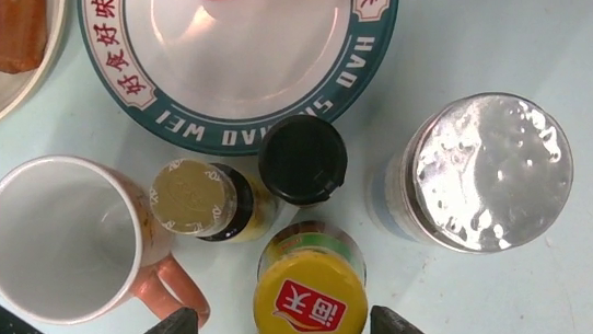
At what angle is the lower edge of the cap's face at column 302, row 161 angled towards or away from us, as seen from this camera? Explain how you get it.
Normal (right, down, forward): x=-0.01, y=-0.13, z=-0.99
Result: 8 degrees towards
